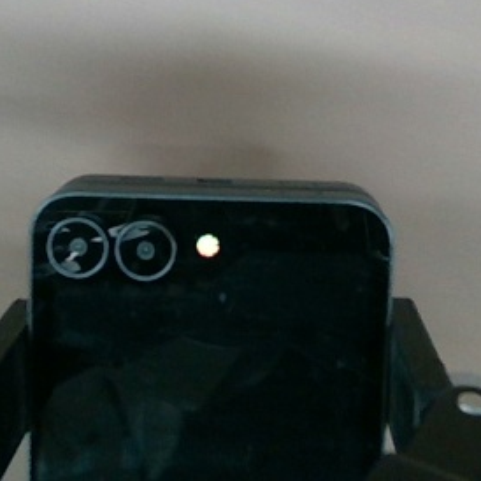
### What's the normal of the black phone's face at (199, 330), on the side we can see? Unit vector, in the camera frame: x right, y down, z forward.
(0.00, 0.26, -0.96)

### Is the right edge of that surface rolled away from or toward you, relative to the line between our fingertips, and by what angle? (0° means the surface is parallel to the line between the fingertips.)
Away by 1 degree

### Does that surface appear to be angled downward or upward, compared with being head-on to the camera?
Down

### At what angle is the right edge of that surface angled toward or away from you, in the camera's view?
Toward by 3 degrees

